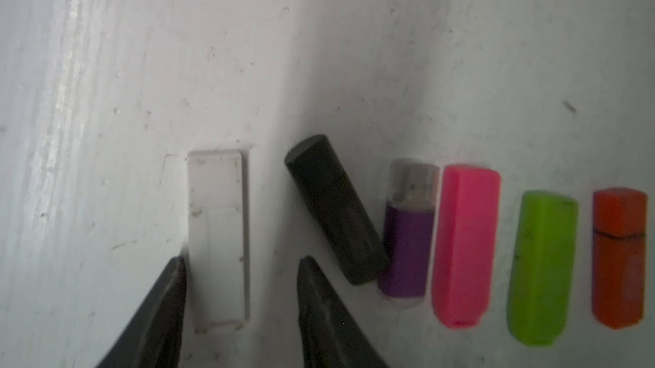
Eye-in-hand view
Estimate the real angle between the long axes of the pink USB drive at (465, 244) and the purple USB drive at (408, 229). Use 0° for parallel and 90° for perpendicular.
2 degrees.
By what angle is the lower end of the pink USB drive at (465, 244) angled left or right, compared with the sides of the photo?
7 degrees left.
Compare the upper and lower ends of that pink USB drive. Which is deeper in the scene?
Lower.
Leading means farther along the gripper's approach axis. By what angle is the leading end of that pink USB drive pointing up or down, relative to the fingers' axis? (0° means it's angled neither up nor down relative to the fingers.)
65 degrees up.
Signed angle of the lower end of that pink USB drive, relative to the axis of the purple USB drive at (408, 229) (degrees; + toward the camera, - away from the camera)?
0
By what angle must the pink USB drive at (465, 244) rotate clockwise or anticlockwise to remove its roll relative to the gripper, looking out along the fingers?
Turn it 6 degrees anticlockwise.
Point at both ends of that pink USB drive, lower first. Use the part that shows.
(454, 330) and (474, 166)
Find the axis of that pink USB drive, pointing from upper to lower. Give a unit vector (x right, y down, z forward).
x=-0.14, y=0.97, z=0.22
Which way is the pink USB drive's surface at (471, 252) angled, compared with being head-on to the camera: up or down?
Down.
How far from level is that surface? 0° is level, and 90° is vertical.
1 degree.
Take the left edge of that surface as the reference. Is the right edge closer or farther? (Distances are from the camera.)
Farther.
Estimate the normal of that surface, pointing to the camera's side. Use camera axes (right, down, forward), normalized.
x=0.43, y=0.26, z=-0.86
